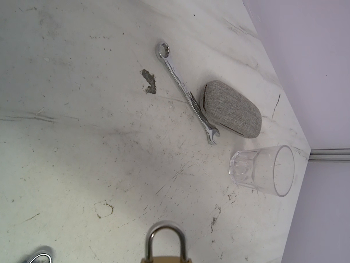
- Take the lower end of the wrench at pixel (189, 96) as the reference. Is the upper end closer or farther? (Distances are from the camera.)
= closer
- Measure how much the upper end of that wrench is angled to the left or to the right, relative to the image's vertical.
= 32° to the left
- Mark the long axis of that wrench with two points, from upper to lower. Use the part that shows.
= (156, 44) and (217, 143)
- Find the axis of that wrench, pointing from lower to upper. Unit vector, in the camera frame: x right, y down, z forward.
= x=-0.58, y=-0.71, z=-0.40
